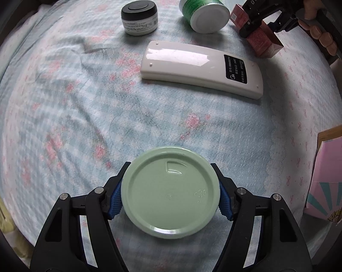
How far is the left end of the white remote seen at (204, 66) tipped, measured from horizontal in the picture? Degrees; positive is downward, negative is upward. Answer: -12
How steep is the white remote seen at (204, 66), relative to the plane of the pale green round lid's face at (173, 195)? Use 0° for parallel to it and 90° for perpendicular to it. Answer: 2 degrees.
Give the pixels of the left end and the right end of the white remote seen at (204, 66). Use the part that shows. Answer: (141, 59) and (265, 85)
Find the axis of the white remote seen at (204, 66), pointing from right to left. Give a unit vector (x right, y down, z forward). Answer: x=-0.99, y=-0.14, z=0.00
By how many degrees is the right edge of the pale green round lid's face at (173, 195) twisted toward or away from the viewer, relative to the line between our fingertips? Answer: 0 degrees.
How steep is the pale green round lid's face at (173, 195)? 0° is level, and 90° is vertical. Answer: 9 degrees.
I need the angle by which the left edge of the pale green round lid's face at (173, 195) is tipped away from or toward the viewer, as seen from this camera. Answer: Toward by 1 degree.
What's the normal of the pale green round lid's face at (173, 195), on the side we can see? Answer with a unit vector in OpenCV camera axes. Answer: x=0.01, y=-0.30, z=-0.95
